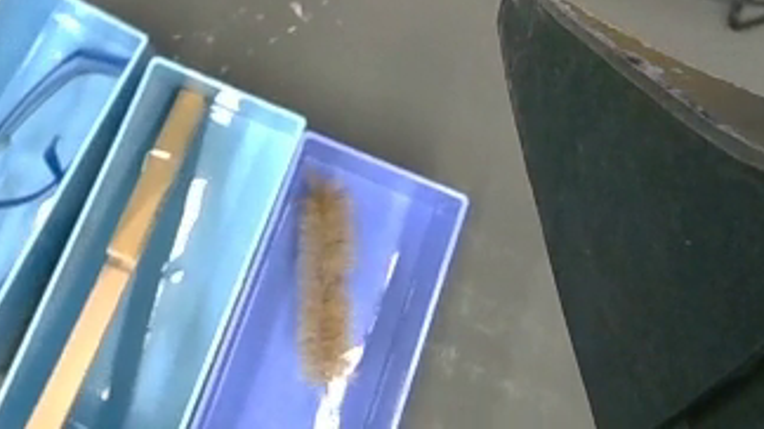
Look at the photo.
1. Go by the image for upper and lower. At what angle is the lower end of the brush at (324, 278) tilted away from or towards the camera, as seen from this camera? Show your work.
Ends: lower (323, 385); upper (324, 178)
Axis, upper to lower (right, down, forward): [0.01, 0.94, -0.34]
Result: 16° towards the camera
